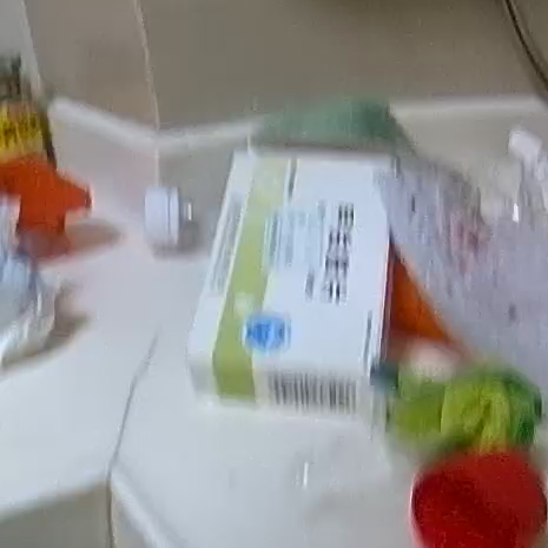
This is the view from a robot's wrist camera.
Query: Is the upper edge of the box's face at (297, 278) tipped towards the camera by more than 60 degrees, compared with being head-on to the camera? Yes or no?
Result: no
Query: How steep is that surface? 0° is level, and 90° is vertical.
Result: 25 degrees
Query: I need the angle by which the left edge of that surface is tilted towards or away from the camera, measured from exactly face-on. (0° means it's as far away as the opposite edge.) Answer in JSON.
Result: {"direction": "away", "degrees": 6}
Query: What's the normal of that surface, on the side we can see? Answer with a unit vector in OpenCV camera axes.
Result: (-0.10, -0.69, -0.72)
